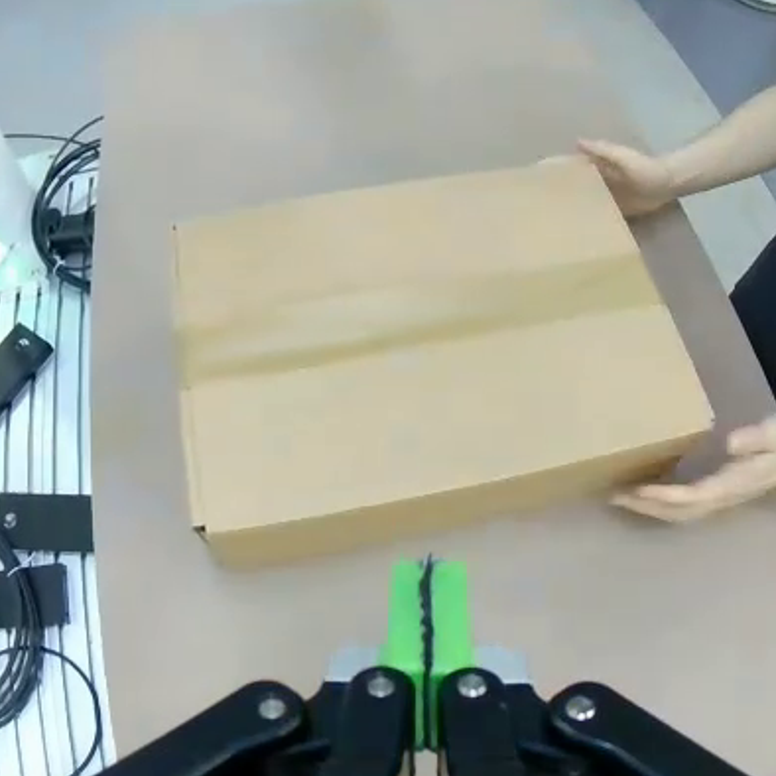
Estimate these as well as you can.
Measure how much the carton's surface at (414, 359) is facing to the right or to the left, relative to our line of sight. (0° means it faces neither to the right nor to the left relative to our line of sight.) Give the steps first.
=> Normal (right, down, forward): x=0.02, y=-0.47, z=-0.88
Result: right by 4°
